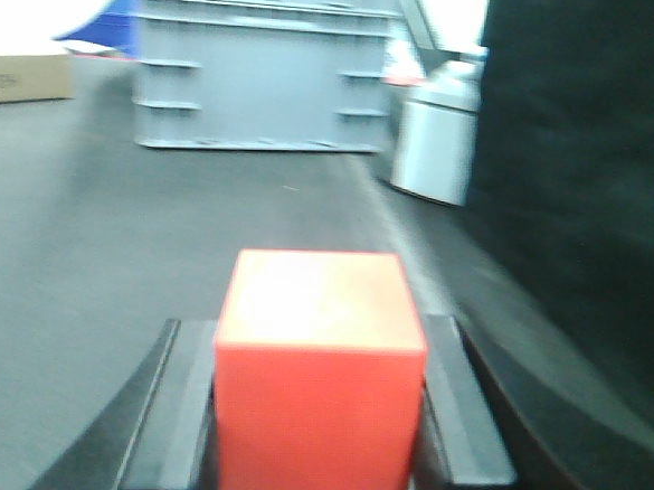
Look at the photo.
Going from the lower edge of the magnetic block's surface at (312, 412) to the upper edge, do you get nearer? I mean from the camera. yes
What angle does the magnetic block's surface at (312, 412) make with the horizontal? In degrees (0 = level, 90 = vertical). 86 degrees
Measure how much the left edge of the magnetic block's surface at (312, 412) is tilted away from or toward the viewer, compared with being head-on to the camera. toward the viewer by 1 degree
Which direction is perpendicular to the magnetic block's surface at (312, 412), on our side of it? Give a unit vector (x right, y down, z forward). [0.04, 0.43, -0.90]
